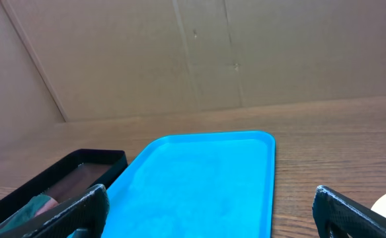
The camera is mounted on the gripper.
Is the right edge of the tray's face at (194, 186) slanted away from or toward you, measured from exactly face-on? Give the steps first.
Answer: Normal (right, down, forward): (-0.27, -0.88, -0.39)
Result: toward me
